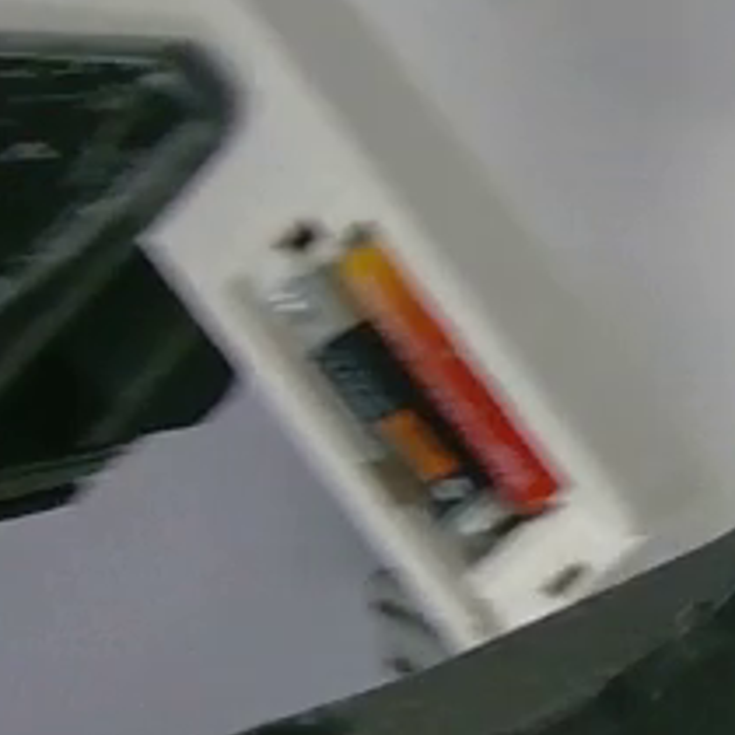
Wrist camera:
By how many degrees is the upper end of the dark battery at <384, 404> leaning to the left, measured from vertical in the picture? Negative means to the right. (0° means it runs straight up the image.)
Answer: 38
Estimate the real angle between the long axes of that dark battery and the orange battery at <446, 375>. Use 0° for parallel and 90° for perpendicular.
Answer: 2°.
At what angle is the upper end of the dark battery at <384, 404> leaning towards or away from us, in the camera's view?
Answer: Away by 17°.
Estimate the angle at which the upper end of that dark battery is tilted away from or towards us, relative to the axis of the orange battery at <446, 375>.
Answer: Away by 2°.
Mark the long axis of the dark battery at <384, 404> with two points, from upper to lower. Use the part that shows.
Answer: <270, 258> and <492, 543>
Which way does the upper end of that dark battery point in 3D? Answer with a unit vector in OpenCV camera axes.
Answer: (-0.53, -0.79, 0.31)
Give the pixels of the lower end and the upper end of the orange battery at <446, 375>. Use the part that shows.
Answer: <546, 507> and <341, 236>
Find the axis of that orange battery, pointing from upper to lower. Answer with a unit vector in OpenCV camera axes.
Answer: (0.52, 0.80, -0.29)
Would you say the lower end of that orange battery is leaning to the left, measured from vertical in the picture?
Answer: Nope.
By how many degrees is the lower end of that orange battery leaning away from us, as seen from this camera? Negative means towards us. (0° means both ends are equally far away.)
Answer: -15
